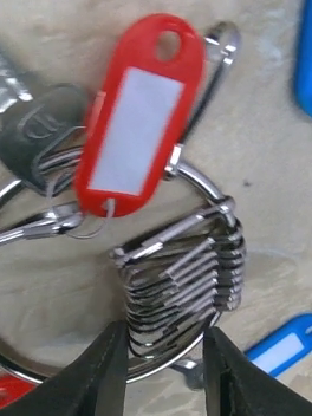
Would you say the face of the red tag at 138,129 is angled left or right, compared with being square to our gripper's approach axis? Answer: right
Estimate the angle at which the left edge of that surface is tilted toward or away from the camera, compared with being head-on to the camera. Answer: toward the camera by 17°
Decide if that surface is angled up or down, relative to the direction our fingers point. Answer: up
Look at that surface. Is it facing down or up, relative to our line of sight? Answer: down
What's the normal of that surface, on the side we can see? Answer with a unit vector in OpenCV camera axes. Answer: [0.30, 0.50, -0.81]
